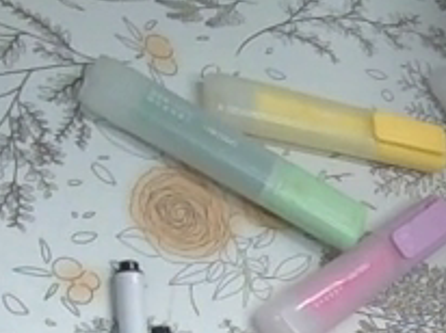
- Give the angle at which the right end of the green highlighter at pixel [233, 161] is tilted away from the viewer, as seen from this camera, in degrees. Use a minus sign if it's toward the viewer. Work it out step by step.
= Ends: right [363, 234]; left [84, 76]
Axis, left to right (right, down, forward): [0.88, 0.48, 0.07]
Result: 4
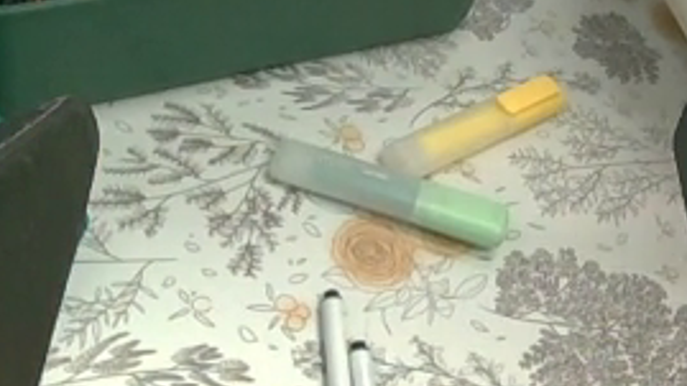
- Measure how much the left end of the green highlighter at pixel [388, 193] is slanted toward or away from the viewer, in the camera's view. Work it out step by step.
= Ends: left [270, 157]; right [508, 229]
Axis, right to left (right, down, forward): [-0.96, -0.29, 0.05]
Result: 0 degrees
